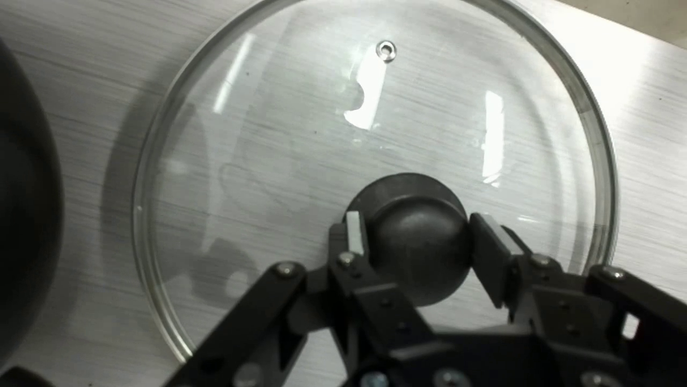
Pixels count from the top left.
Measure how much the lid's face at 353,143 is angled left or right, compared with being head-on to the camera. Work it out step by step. Normal (right, down, forward): [0.10, 0.13, -0.99]
Result: 7° right
